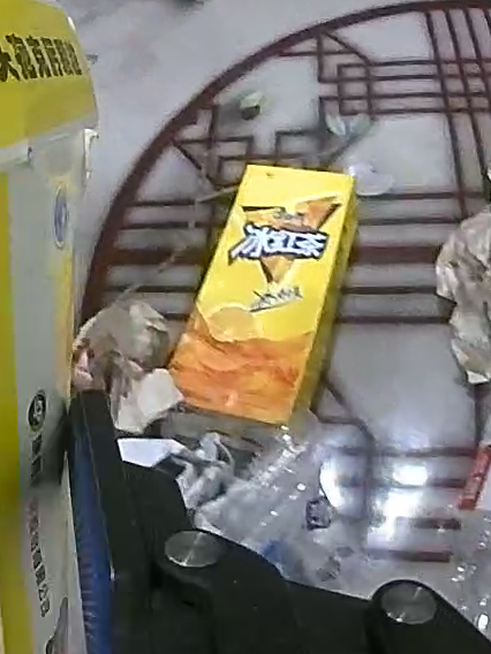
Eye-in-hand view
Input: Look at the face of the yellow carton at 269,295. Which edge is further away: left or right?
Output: The left edge
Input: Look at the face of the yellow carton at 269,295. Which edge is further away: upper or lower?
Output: The upper edge
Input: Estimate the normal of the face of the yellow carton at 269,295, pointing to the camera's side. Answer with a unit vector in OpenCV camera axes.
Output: x=-0.15, y=-0.51, z=-0.85
